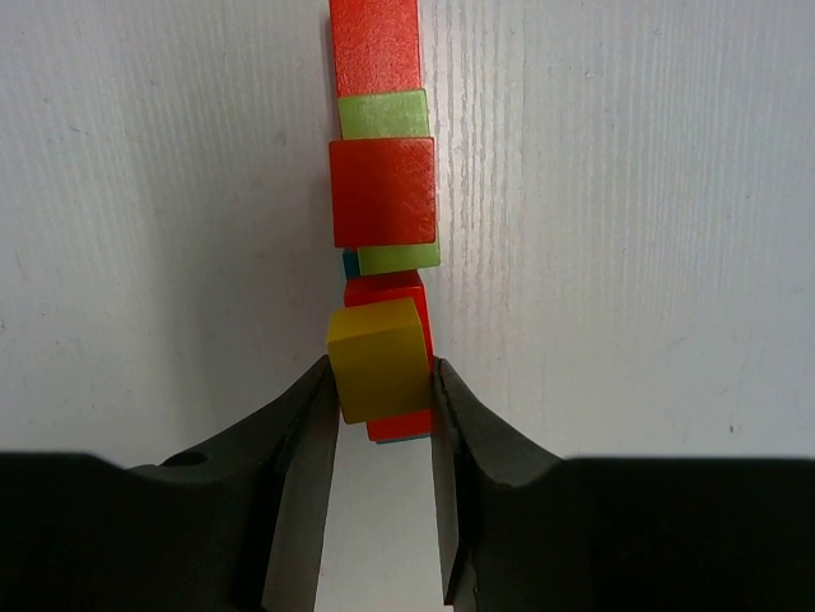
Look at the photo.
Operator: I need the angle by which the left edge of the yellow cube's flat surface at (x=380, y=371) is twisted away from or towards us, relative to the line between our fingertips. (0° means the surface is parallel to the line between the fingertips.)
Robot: 3° towards
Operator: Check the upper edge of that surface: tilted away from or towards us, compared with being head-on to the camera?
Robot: Towards
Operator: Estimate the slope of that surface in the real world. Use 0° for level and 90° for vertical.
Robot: 3°
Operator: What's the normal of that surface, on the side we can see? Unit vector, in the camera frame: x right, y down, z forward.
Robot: [0.05, 0.29, -0.96]
